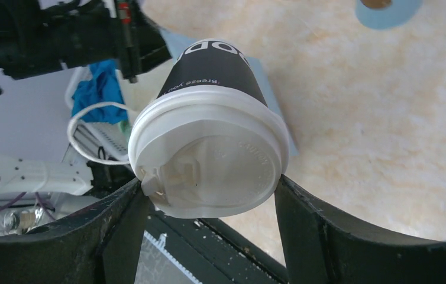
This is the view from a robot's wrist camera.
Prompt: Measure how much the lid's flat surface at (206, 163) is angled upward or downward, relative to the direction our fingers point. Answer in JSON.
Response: {"direction": "up", "degrees": 19}

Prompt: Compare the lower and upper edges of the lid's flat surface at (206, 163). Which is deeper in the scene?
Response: Lower

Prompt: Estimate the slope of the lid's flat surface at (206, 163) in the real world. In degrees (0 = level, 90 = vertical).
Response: 48 degrees

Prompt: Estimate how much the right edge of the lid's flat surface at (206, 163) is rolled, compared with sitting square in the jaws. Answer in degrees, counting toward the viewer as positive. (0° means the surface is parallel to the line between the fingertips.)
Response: -2

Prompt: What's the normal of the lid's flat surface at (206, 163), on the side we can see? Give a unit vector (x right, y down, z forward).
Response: x=0.04, y=0.51, z=-0.86

